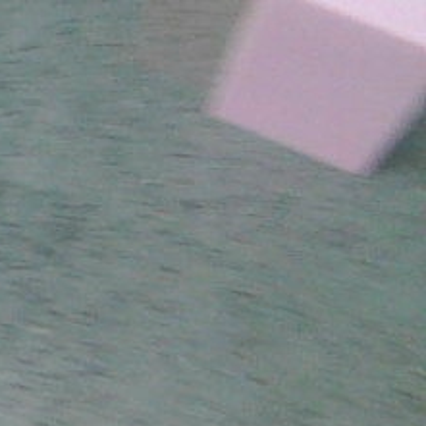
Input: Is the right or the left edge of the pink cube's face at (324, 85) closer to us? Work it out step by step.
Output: Normal (right, down, forward): x=-0.25, y=0.66, z=-0.71
Result: The right edge
